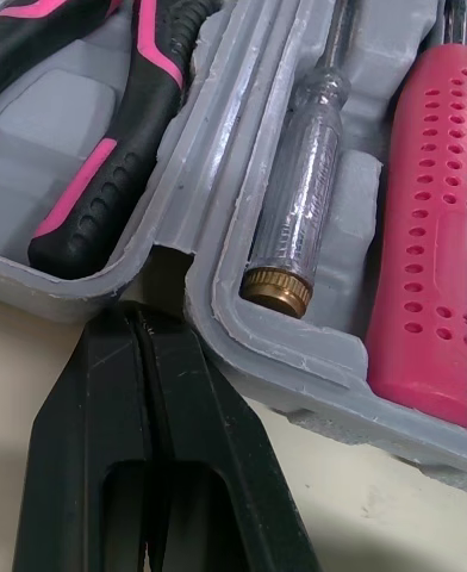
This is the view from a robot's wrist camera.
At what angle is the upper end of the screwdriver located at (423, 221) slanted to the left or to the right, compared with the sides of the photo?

Right by 5 deg.

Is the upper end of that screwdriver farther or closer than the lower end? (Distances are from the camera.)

Farther.

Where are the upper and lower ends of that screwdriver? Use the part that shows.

(441, 2) and (408, 416)

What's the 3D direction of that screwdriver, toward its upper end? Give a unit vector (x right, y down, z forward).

(0.23, -0.81, 0.53)

